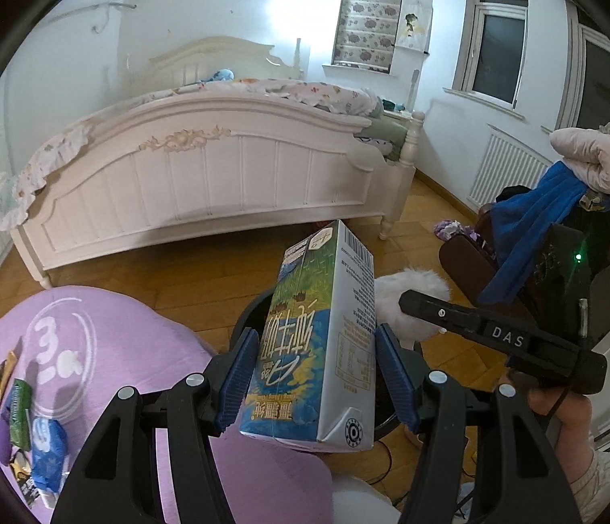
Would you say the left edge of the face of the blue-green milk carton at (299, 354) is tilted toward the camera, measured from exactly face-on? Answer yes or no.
No
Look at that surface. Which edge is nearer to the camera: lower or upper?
Lower
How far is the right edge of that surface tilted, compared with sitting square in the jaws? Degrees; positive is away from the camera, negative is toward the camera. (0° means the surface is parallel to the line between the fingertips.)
-38
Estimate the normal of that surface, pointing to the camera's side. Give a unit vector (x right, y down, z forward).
x=-0.63, y=-0.59, z=-0.51
